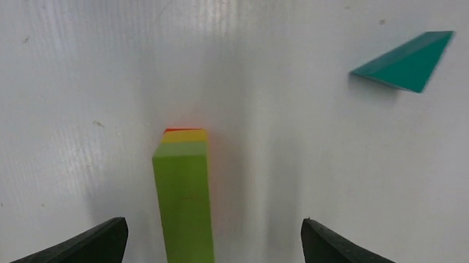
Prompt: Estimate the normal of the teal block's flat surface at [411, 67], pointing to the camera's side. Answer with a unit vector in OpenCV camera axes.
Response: x=0.05, y=0.23, z=-0.97

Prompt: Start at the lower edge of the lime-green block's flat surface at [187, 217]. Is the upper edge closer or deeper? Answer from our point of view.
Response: Closer

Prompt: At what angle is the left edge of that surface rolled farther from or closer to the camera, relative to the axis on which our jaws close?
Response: 3 deg closer

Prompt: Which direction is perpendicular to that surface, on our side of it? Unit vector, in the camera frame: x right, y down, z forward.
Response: x=0.08, y=0.23, z=-0.97

